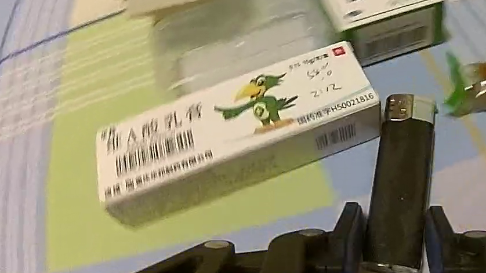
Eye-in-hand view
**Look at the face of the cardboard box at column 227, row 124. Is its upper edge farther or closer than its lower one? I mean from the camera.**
farther

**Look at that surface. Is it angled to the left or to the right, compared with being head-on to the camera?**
left

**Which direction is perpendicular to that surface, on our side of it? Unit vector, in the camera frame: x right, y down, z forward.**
(-0.25, -0.49, -0.84)

